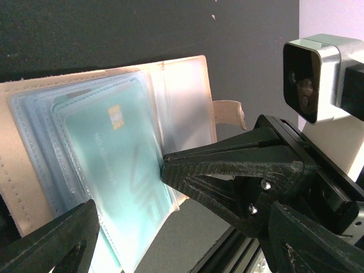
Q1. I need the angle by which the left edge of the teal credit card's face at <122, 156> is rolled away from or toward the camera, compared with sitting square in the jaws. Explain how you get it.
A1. Normal (right, down, forward): [0.84, 0.02, -0.54]
Line between the fingertips: [1.00, 0.00, -0.02]
Result: 59° toward

